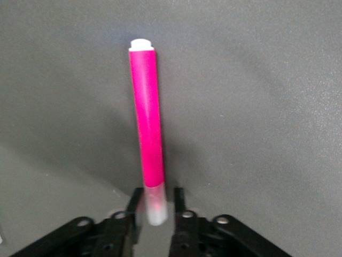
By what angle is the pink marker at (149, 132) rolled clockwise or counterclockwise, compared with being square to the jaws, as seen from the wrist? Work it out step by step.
Ends: lower (160, 224); upper (139, 38)
Axis, upper to lower (right, down, forward): [0.07, 0.94, 0.34]
Fingers: [0.01, -0.08, 1.00]
Result: 3 degrees counterclockwise
